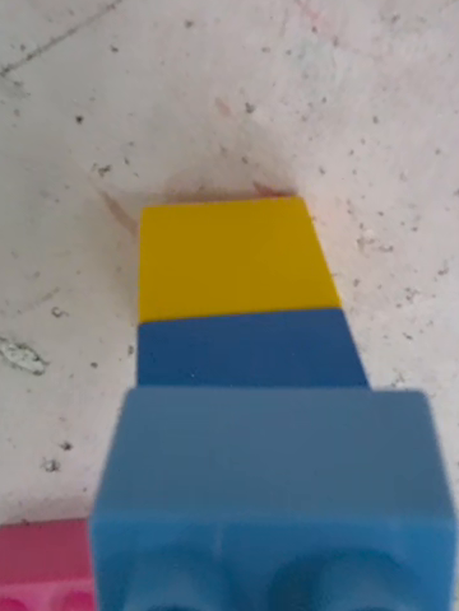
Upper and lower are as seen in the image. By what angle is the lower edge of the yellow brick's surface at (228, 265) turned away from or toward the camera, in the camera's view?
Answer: 61 deg toward
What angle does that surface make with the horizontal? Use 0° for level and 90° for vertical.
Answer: 85 deg
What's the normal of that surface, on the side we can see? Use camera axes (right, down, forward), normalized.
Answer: (-0.05, -0.85, -0.53)
